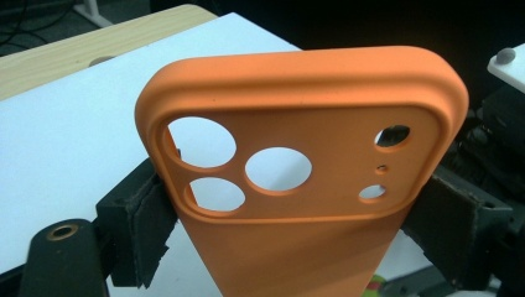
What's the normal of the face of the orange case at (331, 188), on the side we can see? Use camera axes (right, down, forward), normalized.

x=-0.04, y=0.65, z=-0.76

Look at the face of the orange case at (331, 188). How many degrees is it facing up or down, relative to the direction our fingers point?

down by 23°

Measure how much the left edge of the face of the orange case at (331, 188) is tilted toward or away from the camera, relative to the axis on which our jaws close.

away from the camera by 2°

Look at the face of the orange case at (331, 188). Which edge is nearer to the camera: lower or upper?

the upper edge

